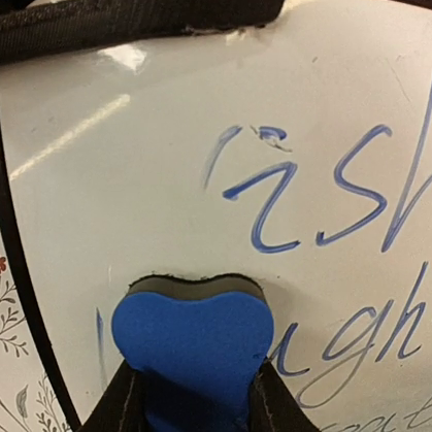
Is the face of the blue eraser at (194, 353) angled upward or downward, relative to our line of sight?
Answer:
down
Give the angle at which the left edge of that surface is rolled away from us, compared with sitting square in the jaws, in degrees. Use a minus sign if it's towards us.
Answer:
5
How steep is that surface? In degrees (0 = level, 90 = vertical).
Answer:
29 degrees
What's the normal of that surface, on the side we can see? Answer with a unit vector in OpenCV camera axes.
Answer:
x=-0.02, y=0.09, z=-1.00
